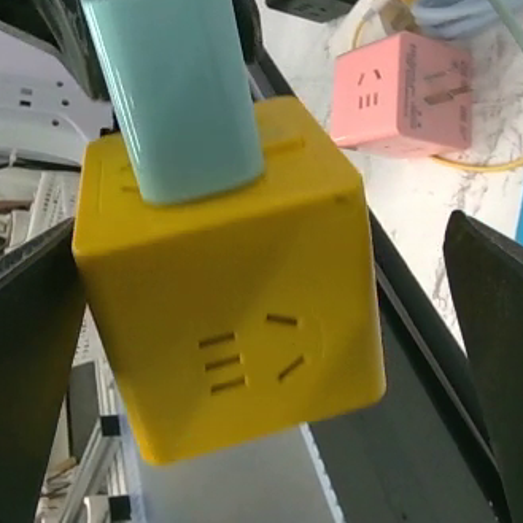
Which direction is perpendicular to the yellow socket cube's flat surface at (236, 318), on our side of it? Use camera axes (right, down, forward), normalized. [0.17, 0.51, -0.84]
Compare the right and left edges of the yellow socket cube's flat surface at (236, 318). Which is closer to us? left
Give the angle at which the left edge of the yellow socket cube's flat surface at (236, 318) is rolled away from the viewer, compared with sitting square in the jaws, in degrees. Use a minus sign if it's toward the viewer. -11
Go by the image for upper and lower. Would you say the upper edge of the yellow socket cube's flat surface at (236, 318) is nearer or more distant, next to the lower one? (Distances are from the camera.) nearer
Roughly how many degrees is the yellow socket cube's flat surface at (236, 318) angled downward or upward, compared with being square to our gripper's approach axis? up by 29 deg
